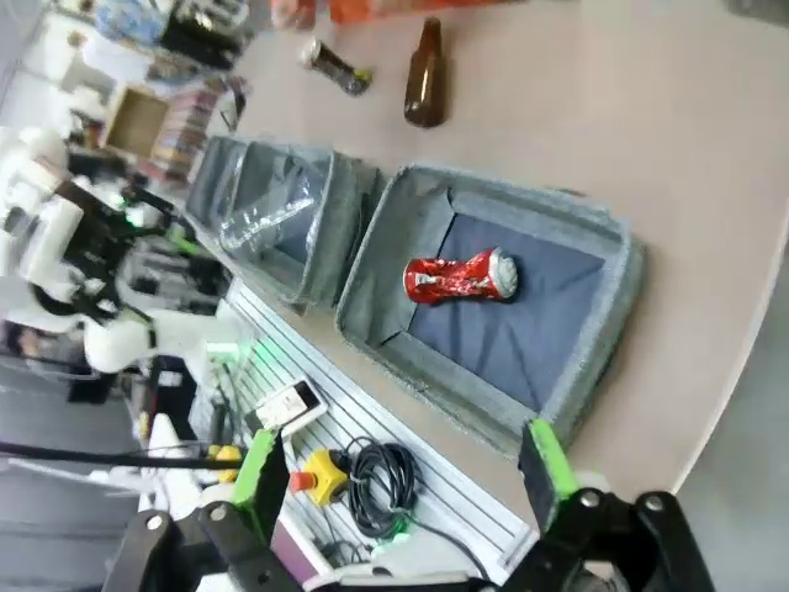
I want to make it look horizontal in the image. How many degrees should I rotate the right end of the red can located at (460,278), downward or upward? Turn it 5° downward.
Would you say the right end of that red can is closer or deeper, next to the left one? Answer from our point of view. Closer.
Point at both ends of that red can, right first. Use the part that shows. (517,274) and (403,283)
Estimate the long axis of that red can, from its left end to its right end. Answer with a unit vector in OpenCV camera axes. [0.75, -0.05, -0.66]
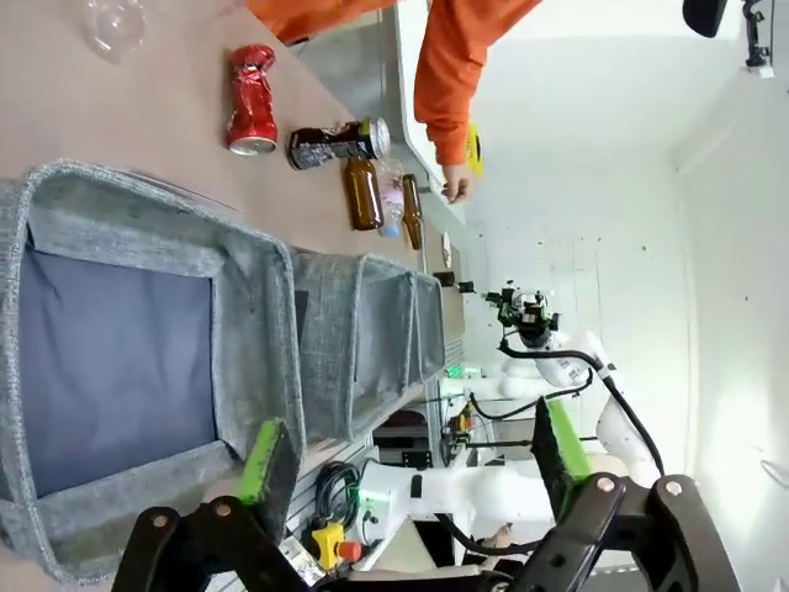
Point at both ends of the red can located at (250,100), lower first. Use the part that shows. (255,154) and (246,45)
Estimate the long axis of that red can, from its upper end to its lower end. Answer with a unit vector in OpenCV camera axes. [0.15, 0.99, 0.04]
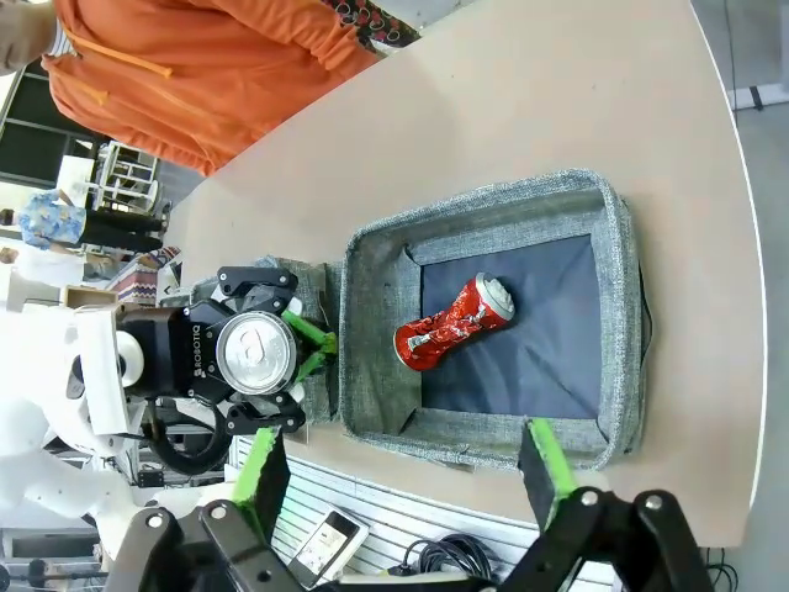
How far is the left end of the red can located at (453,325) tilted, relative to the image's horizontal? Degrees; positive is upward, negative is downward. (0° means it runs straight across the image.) -32
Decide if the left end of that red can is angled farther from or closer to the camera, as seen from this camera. Farther from the camera.
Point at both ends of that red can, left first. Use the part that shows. (399,358) and (507,291)
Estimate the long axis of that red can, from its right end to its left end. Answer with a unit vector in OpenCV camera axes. [-0.68, 0.50, 0.54]
